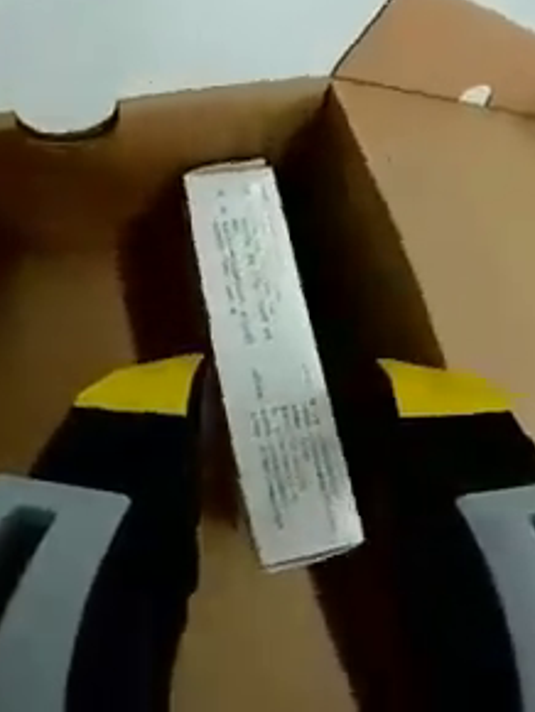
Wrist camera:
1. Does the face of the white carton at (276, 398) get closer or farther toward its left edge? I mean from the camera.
closer
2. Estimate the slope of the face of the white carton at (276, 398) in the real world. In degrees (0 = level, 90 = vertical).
2°
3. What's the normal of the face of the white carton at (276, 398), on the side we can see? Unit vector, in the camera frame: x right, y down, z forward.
[0.19, -0.21, -0.96]
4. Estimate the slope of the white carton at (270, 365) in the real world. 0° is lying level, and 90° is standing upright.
1°
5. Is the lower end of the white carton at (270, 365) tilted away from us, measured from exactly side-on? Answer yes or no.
no
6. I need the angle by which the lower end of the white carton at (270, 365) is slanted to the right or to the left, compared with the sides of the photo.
13° right
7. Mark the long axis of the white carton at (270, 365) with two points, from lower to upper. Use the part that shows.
(319, 562) and (226, 163)
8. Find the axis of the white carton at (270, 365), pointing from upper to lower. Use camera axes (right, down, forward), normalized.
[0.21, 0.96, -0.17]
